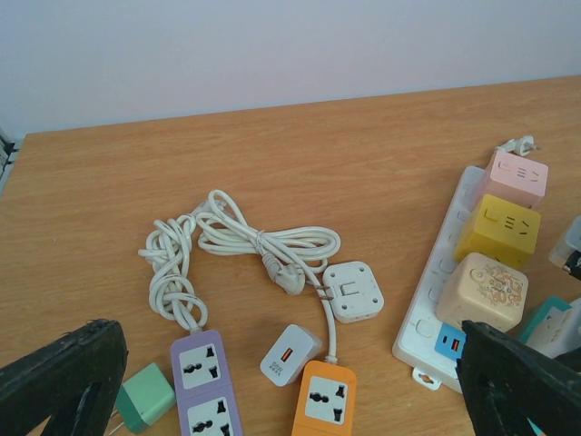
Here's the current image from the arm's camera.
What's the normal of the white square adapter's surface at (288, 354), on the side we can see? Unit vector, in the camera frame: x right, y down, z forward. x=-0.16, y=-0.32, z=-0.93
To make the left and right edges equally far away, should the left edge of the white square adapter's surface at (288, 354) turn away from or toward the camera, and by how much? turn it 10° toward the camera
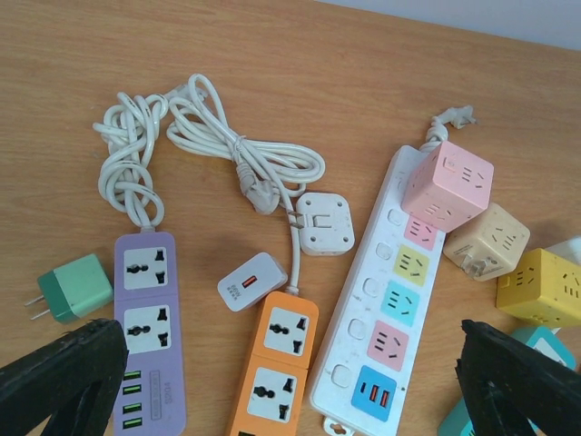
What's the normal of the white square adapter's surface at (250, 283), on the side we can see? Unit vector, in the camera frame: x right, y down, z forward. x=0.02, y=-0.17, z=-0.99
